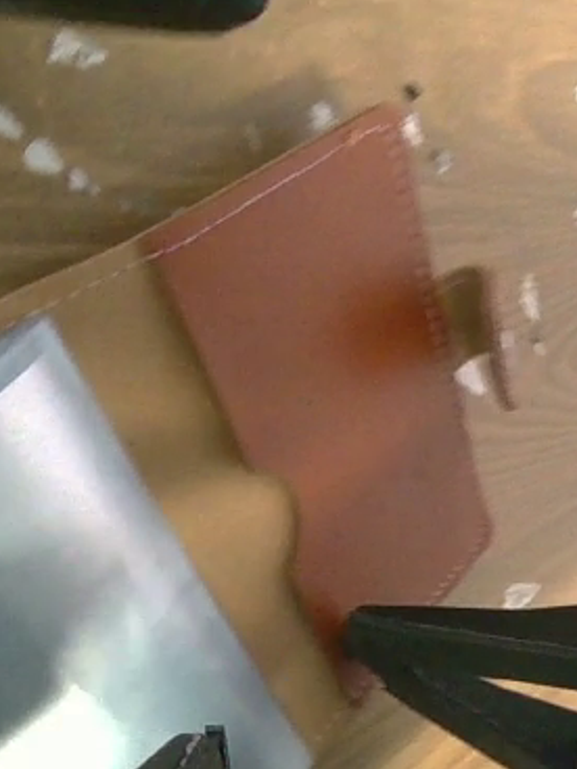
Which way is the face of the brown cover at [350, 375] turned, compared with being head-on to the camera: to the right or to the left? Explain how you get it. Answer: Normal (right, down, forward): [0.69, 0.03, -0.72]
Result: right
